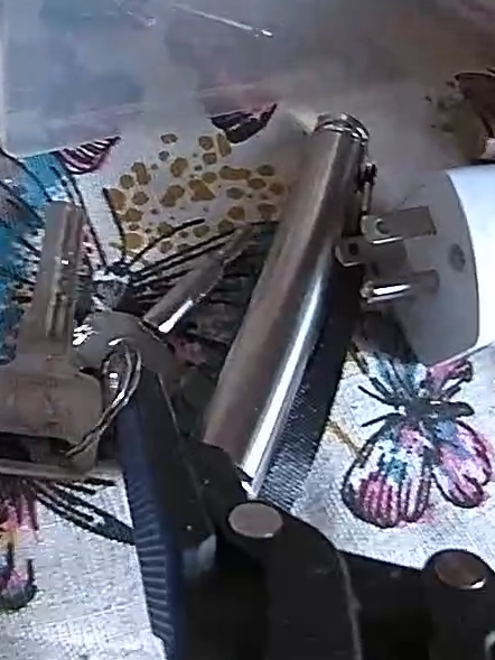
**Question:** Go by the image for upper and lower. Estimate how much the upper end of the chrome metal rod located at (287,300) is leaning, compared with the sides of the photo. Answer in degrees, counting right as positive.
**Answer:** 19

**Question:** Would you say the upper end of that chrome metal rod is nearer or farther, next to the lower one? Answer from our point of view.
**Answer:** farther

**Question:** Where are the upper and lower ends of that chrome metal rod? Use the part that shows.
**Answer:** (344,115) and (217,480)

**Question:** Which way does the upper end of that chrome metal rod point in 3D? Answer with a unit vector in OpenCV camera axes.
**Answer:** (0.30, -0.76, 0.57)

